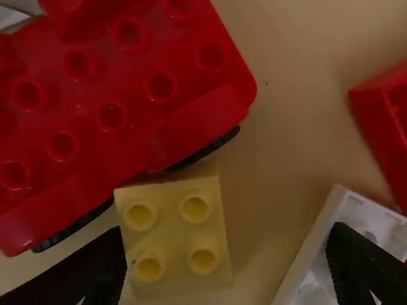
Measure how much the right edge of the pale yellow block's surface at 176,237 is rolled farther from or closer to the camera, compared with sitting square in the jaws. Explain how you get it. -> Normal (right, down, forward): (-0.04, 0.12, -0.99)
Line between the fingertips: (1.00, 0.00, -0.09)
Result: Farther from the camera by 3°.
